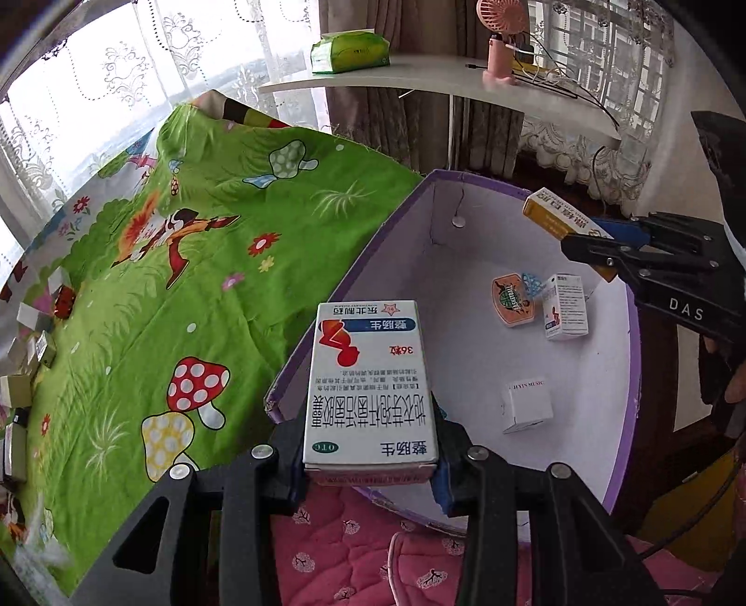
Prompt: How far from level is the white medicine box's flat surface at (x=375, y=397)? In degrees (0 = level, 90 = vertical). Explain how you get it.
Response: Normal (right, down, forward): [0.01, -0.68, -0.74]
Up: [-0.10, -0.58, -0.81]
Result: 10 degrees

